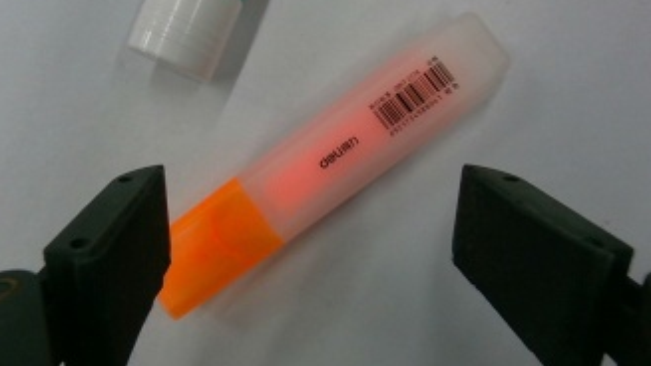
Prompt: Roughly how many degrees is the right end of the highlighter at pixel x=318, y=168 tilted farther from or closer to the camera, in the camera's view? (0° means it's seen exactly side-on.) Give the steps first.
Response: Ends: right x=496, y=39; left x=151, y=288
Axis, left to right (right, down, forward): x=0.81, y=-0.59, z=0.00
Result: farther by 1°

